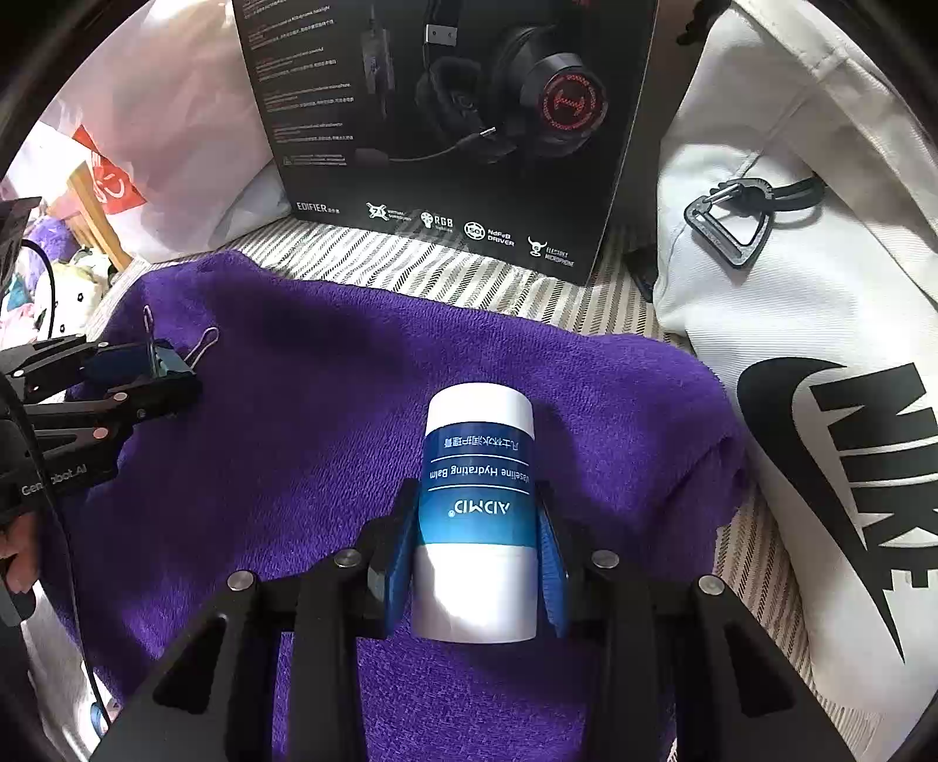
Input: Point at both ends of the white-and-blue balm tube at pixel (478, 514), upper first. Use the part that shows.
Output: (476, 383) and (480, 643)
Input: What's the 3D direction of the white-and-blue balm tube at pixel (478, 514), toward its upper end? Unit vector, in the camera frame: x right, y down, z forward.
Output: x=-0.01, y=-0.86, z=0.51
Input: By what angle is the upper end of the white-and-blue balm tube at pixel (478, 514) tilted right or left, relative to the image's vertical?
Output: 1° left
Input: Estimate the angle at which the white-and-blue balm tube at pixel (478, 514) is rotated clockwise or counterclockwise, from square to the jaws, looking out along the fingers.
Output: 1° counterclockwise
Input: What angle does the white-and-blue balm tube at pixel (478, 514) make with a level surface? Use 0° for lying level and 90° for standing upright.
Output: 2°
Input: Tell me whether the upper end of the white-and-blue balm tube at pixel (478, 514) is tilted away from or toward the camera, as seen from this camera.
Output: away from the camera
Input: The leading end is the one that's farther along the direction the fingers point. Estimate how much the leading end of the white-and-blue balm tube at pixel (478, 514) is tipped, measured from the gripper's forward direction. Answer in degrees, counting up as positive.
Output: 47
